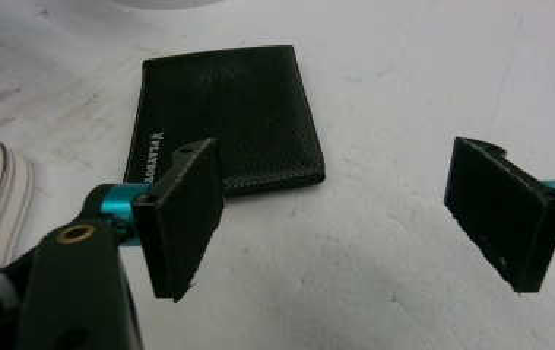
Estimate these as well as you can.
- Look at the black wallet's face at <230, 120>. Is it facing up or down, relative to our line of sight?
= Up
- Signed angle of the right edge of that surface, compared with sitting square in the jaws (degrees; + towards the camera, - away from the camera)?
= 1
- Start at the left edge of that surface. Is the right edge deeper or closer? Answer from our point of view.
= Closer
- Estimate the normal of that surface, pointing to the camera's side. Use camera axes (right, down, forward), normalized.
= (-0.08, -0.56, -0.82)
